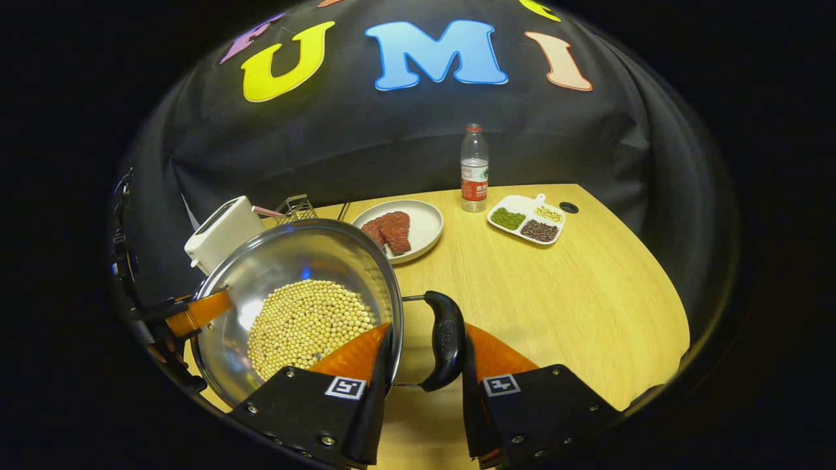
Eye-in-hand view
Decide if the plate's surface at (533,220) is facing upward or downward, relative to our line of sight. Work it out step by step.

Normal (right, down, forward): [-0.18, -0.72, -0.67]
Result: up

